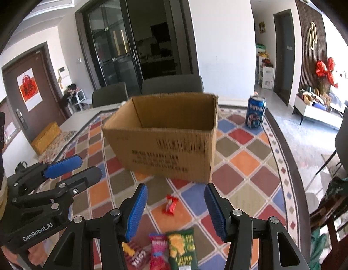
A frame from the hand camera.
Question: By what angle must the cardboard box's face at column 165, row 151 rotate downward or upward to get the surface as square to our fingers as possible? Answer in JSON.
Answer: {"turn": "up", "degrees": 34}

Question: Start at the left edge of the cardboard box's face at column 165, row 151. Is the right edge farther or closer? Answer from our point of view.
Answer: Closer

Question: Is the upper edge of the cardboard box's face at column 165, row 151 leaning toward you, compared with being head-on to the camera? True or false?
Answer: True

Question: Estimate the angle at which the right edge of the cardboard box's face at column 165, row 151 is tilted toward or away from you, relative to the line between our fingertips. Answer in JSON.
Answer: {"direction": "toward", "degrees": 16}

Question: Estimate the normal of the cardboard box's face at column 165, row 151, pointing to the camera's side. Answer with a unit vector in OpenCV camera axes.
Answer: (-0.29, 0.64, -0.71)

